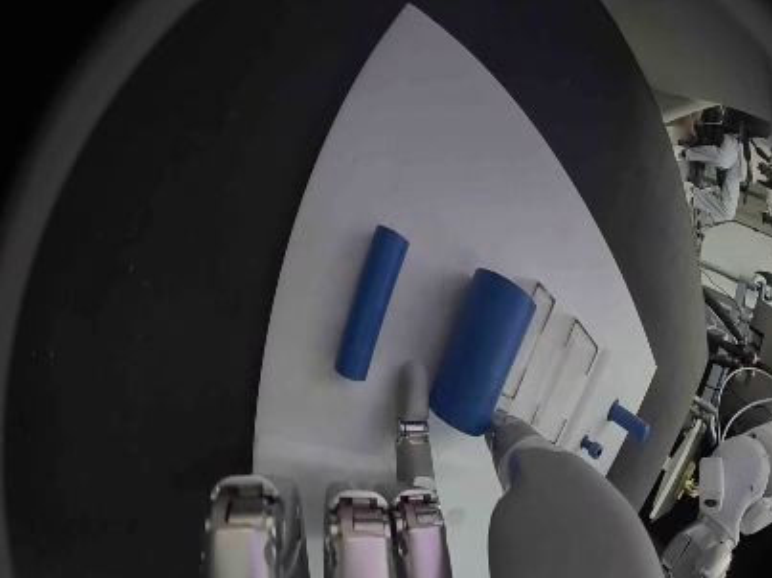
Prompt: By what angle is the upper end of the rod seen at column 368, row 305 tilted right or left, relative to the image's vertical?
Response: Right by 17°.

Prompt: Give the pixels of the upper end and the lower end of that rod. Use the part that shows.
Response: column 394, row 230 and column 347, row 379

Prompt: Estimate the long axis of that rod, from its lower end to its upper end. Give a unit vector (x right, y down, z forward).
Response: (0.38, -0.93, 0.00)

